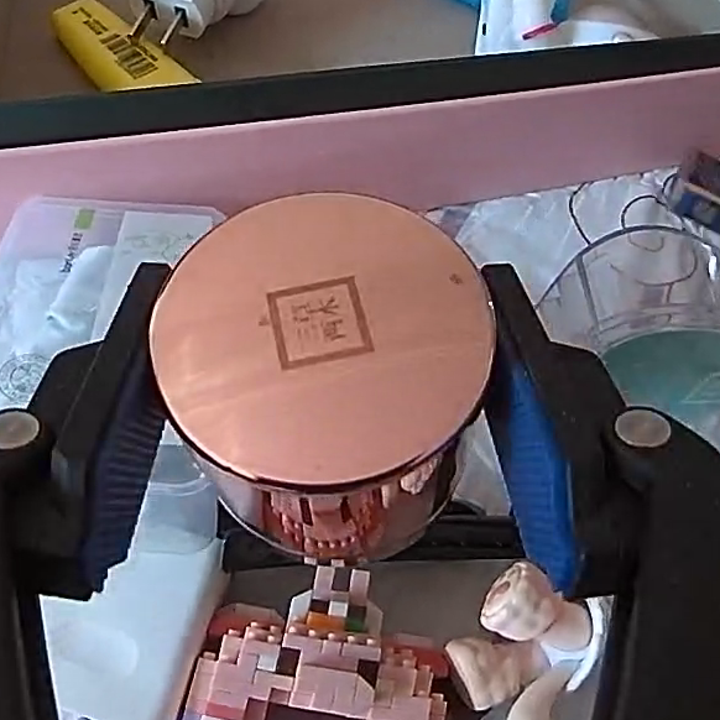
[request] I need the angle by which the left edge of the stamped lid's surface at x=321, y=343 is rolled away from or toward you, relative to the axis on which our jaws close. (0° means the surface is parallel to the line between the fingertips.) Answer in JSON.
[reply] {"direction": "away", "degrees": 3}
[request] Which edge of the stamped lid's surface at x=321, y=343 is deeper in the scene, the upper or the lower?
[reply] upper
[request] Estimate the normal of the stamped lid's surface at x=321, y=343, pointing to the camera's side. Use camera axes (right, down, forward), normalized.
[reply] [0.01, -0.45, -0.89]
